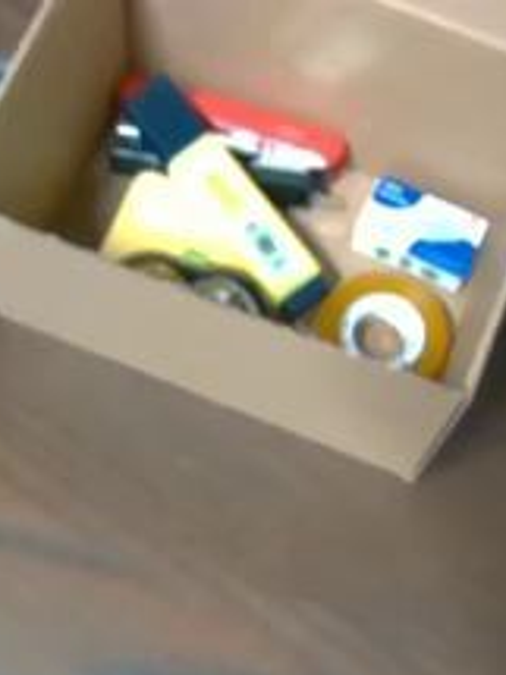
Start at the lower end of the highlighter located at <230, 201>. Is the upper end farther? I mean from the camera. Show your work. Ends: upper <141, 89>; lower <313, 306>
Axis, lower to upper (right, down, forward): x=-0.62, y=-0.77, z=0.18
Result: Yes
